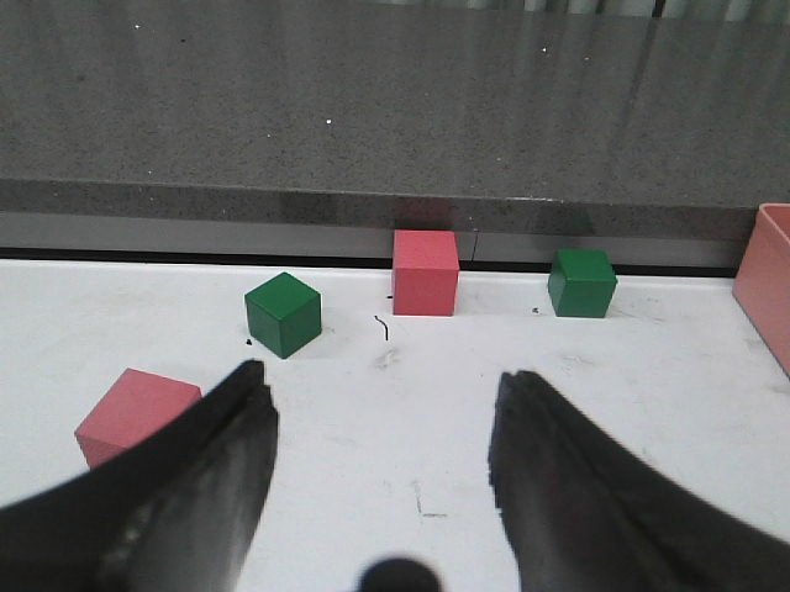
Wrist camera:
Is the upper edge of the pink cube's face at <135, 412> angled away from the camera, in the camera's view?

Yes.

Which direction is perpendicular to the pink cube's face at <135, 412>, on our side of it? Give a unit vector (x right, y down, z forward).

[0.06, -0.74, -0.68]

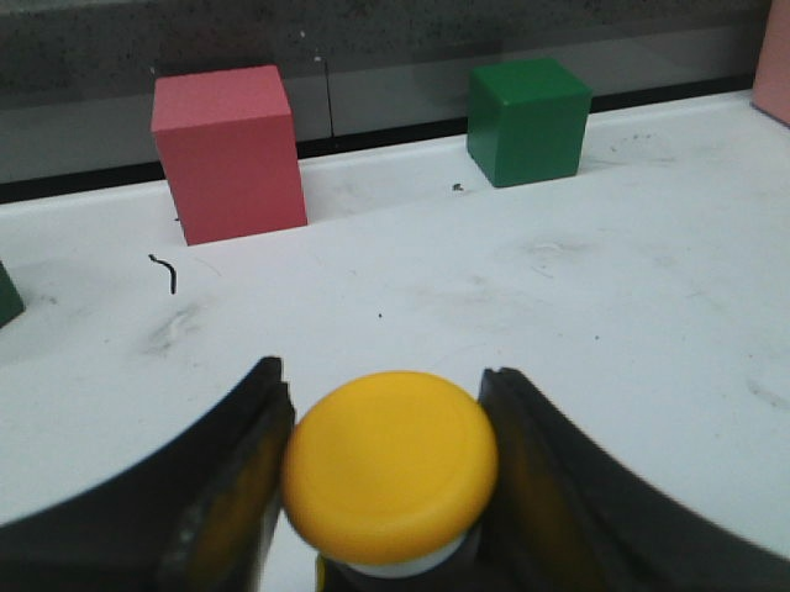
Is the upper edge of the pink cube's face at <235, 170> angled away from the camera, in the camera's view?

No.

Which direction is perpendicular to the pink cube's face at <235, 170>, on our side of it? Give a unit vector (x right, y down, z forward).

[0.26, 0.66, -0.71]

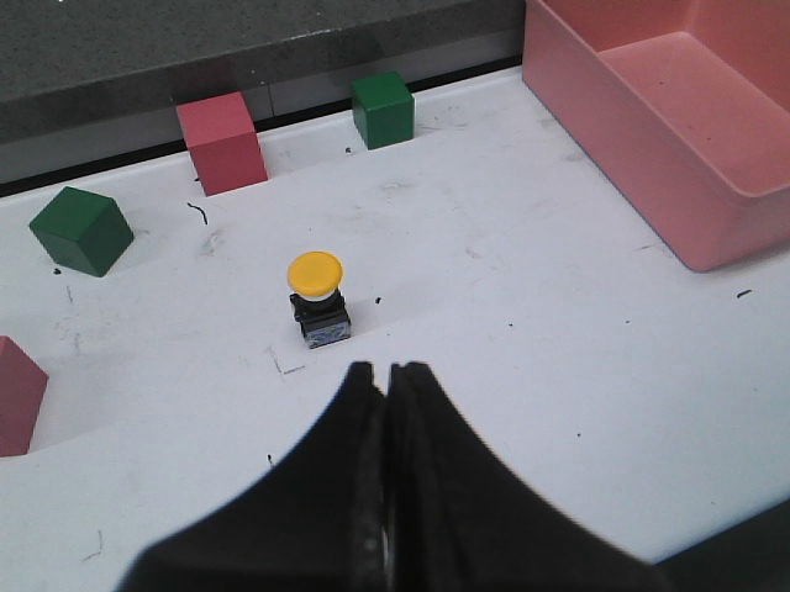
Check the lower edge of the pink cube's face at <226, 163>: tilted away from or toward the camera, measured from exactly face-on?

Away from the camera.

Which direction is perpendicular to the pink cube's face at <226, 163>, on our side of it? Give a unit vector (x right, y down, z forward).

[0.36, 0.78, -0.50]

